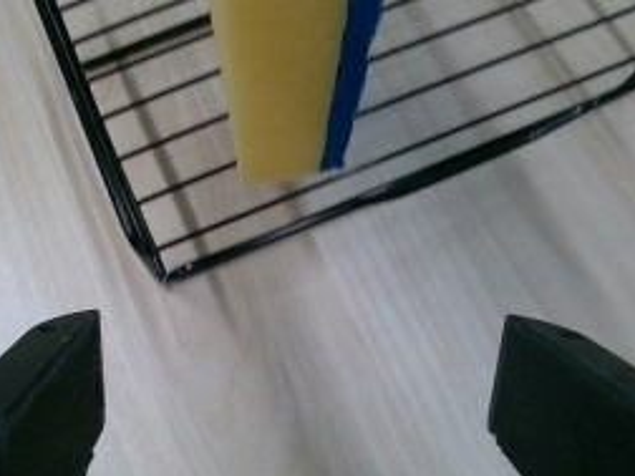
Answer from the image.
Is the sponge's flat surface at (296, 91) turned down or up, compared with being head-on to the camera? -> Down.
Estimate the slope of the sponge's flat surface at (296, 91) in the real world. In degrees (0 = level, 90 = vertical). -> 90°.
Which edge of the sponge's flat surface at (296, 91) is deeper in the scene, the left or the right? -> The right edge.
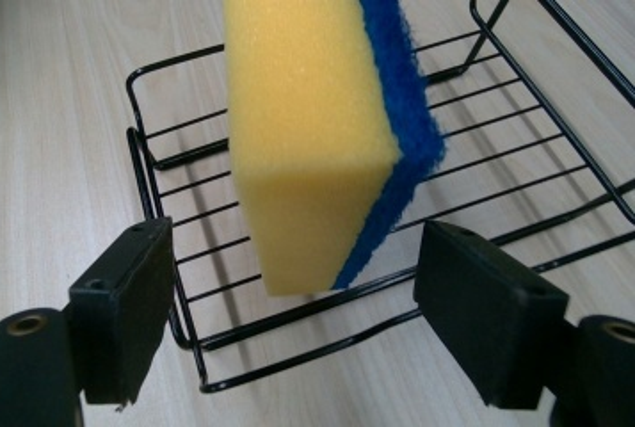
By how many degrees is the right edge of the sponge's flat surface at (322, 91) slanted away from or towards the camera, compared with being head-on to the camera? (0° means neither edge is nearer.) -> 5° away from the camera.
